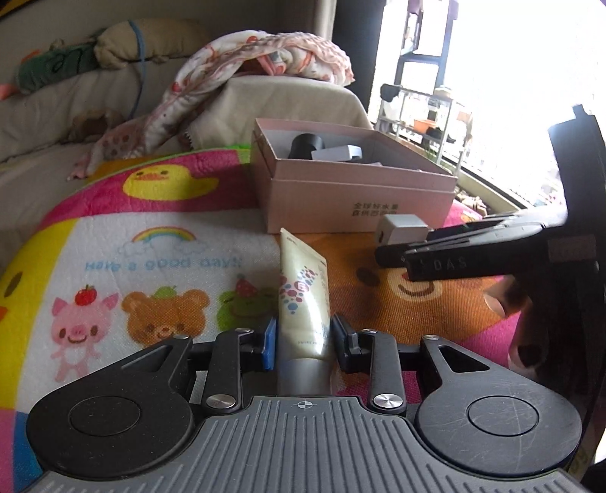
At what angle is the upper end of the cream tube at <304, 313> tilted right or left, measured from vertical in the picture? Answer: 0 deg.
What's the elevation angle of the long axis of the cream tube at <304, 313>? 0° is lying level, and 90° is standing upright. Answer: 6 deg.
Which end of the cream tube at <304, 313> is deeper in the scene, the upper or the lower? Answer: Upper.
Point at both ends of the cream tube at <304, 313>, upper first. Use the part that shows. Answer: <303, 228> and <304, 396>
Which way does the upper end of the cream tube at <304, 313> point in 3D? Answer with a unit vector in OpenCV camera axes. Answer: [0.00, -0.65, 0.76]
